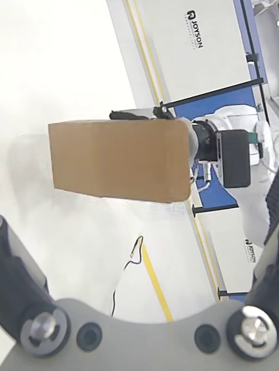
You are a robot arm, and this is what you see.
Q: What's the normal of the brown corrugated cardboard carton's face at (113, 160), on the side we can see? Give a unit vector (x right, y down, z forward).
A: [-0.40, 0.28, -0.87]
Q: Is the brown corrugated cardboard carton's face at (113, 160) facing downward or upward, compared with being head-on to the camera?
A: downward
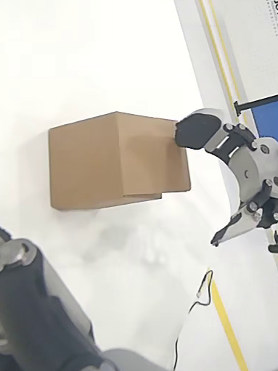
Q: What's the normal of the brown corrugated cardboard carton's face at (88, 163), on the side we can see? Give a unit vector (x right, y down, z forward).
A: [-0.56, 0.03, -0.83]
